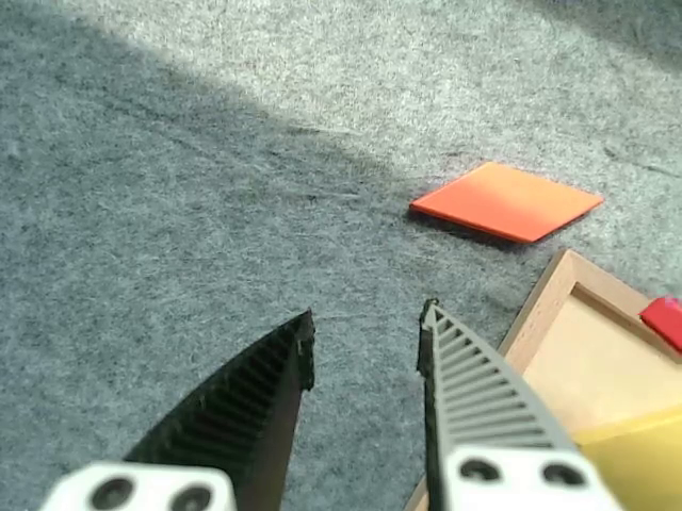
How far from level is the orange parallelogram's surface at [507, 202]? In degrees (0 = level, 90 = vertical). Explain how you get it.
Normal (right, down, forward): [0.08, -0.05, -1.00]
Up: [0.07, -0.05, -1.00]
Result: 0°.
